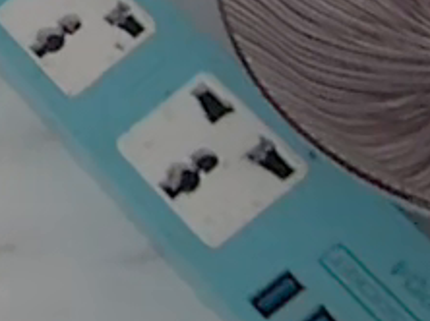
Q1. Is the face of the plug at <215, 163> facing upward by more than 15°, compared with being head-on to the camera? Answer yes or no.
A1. yes

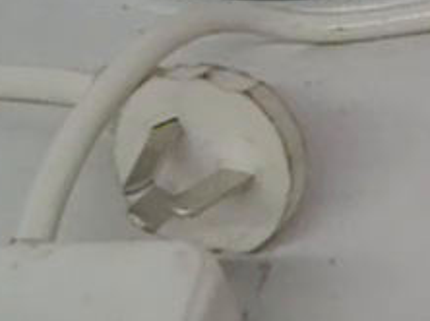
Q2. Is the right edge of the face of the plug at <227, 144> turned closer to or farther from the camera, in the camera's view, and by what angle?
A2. closer by 27°

